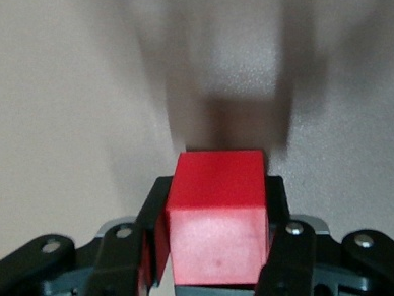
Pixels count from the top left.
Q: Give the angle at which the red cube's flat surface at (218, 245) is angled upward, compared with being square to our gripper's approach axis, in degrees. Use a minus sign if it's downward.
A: -8
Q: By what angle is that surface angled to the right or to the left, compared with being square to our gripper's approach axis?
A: left by 2°
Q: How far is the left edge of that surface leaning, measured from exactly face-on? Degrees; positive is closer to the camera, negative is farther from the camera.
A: -7
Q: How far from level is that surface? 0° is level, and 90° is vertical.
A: 8°
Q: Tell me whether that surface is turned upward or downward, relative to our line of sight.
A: down
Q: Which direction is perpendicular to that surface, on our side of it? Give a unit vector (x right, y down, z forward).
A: [-0.14, 0.46, -0.87]
